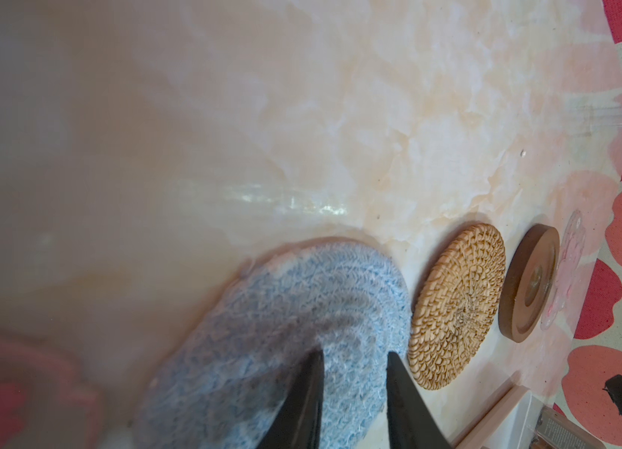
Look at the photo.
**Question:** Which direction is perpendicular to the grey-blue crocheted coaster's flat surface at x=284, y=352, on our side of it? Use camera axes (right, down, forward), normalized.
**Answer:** x=0.45, y=0.17, z=-0.88

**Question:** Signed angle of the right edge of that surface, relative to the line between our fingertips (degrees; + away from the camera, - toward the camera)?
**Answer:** 36

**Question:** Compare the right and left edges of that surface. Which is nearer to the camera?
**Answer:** The left edge

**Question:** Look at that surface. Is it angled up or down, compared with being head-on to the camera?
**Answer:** Down

